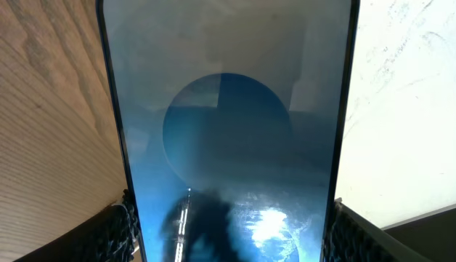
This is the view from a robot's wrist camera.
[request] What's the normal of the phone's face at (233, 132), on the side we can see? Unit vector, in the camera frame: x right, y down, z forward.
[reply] x=-0.05, y=0.32, z=-0.95
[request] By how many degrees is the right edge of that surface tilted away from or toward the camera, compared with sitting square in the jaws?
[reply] 2° toward the camera
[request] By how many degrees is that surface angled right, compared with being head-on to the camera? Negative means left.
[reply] -2
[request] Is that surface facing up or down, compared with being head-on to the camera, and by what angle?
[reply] 19° down
